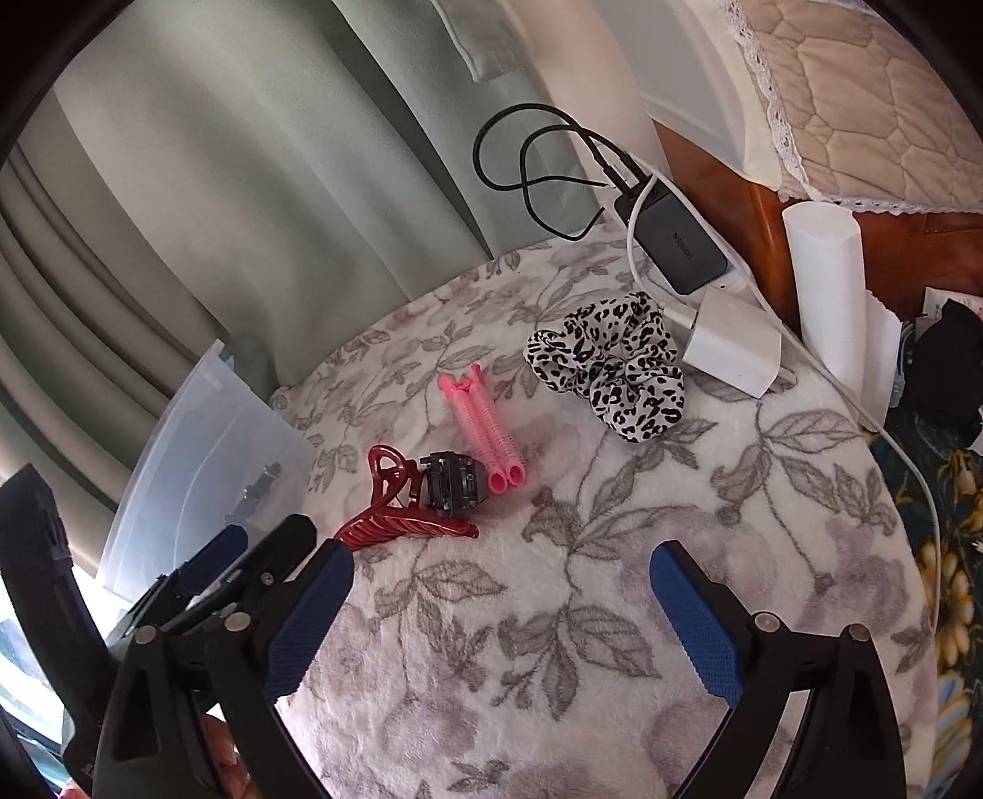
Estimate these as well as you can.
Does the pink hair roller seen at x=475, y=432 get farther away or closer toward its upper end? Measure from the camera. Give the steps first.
Ends: upper x=447, y=372; lower x=504, y=491
Axis, lower to upper (right, down, forward): (-0.35, -0.60, 0.72)
Result: farther away
